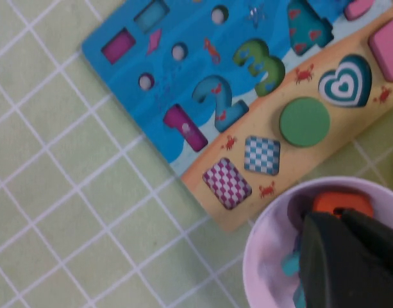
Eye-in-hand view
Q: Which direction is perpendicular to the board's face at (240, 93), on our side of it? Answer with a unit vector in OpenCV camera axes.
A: x=-0.15, y=0.04, z=-0.99
